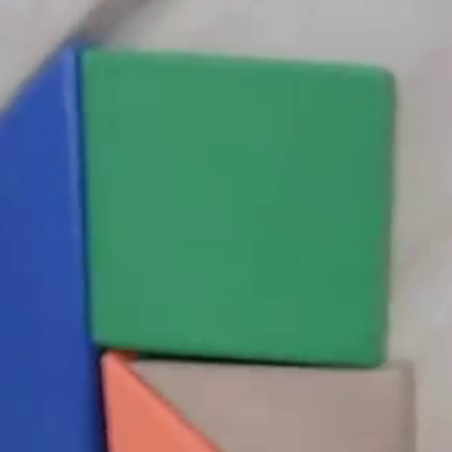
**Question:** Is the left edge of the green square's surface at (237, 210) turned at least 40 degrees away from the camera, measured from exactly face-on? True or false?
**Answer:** False

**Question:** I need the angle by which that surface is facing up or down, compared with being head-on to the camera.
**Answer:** Down by 3 degrees

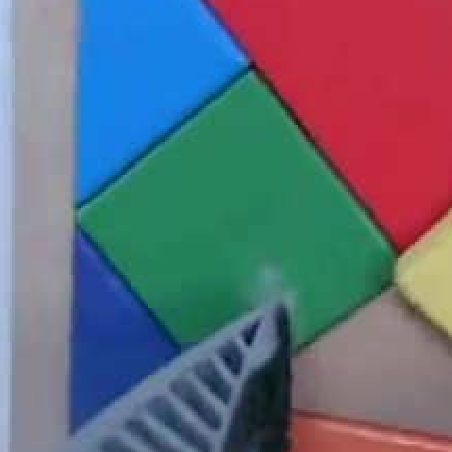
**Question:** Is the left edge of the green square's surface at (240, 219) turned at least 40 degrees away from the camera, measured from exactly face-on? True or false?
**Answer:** False

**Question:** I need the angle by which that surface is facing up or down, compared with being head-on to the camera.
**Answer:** Down by 16 degrees

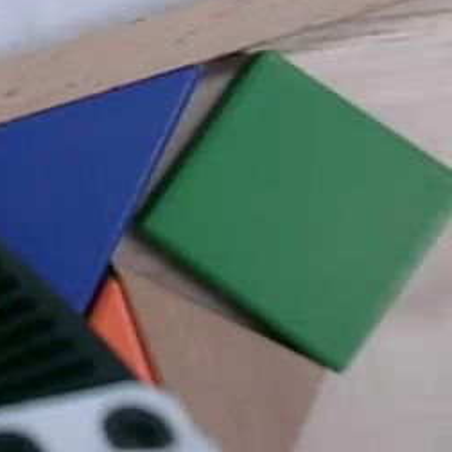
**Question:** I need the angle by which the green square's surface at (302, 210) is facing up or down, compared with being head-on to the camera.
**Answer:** Down by 3 degrees

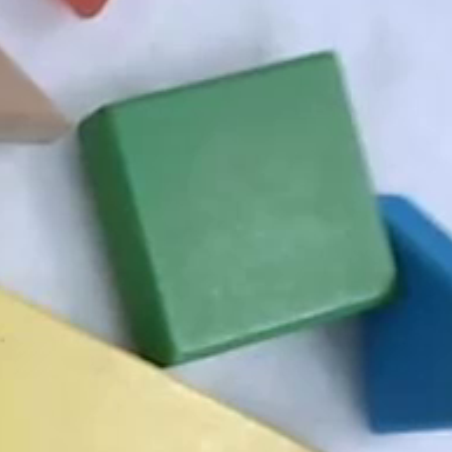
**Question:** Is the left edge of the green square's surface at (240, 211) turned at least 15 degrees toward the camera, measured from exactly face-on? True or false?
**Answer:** True

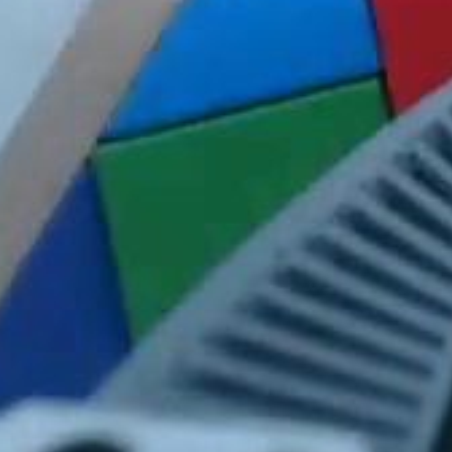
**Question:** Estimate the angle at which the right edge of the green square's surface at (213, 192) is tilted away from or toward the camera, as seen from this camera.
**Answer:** Toward the camera by 21 degrees

